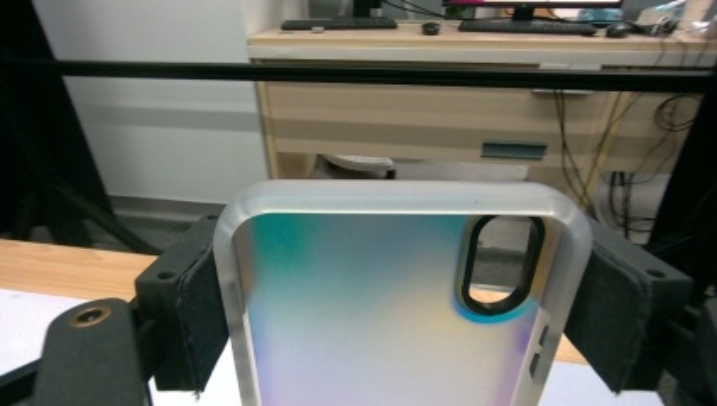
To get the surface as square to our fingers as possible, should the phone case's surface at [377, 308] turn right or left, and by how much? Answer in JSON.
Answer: {"turn": "left", "degrees": 3}
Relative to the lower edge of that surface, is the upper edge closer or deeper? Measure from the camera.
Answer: Closer
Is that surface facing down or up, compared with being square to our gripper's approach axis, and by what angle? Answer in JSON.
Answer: {"direction": "down", "degrees": 8}
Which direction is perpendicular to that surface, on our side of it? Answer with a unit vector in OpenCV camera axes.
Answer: x=0.05, y=0.44, z=-0.90
